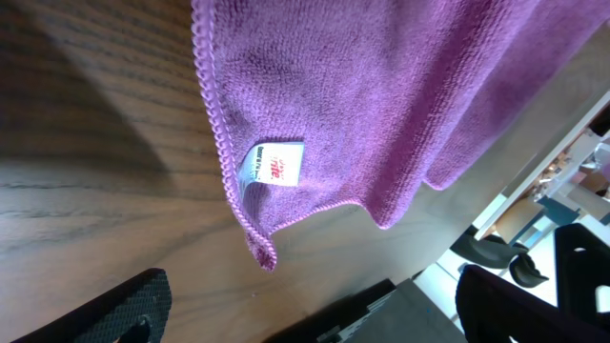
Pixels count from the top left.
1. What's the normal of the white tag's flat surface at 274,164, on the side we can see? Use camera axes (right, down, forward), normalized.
[0.35, 0.58, -0.73]
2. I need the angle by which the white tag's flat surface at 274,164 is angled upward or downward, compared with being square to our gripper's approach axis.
12 degrees down
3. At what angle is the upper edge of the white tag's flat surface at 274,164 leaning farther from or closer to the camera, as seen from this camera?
36 degrees closer
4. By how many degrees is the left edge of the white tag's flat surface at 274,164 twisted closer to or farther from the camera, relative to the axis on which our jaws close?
21 degrees closer
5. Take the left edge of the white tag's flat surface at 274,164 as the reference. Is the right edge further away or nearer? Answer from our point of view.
Further away
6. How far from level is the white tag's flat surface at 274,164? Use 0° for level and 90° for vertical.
18 degrees
